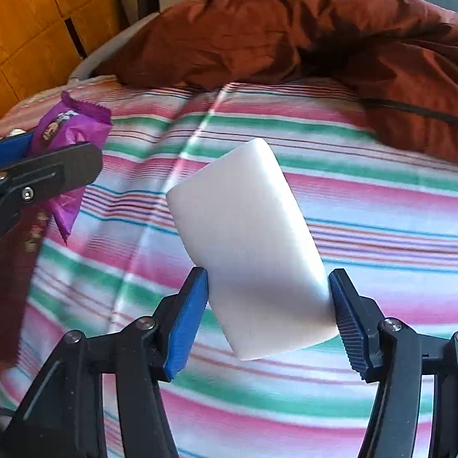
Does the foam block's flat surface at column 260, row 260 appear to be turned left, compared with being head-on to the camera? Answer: yep
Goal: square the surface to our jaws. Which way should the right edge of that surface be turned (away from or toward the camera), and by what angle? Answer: turn it away from the camera by 14 degrees
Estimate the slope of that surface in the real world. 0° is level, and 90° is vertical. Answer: 33 degrees
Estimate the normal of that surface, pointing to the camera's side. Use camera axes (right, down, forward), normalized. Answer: (-0.37, 0.08, -0.92)
